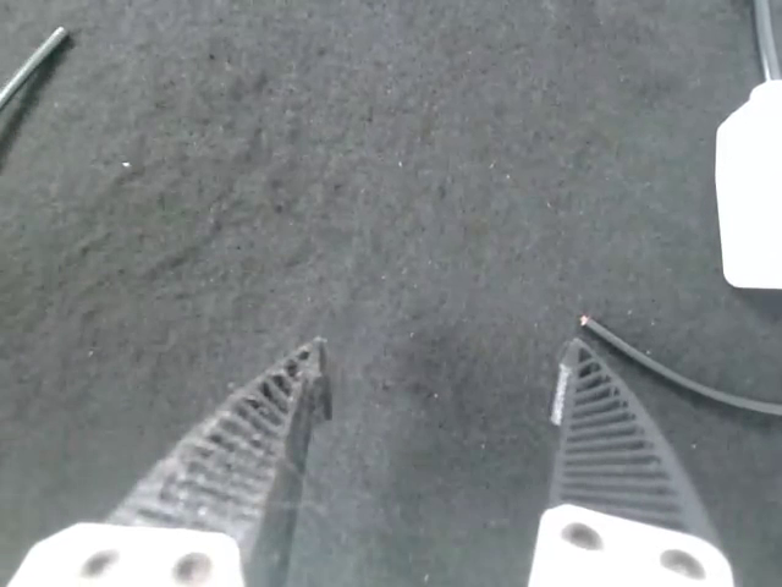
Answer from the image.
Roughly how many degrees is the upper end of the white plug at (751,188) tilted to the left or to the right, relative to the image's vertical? 0°
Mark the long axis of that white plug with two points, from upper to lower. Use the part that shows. (749,84) and (751,288)
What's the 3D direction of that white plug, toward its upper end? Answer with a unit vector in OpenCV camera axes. x=0.03, y=-1.00, z=0.03
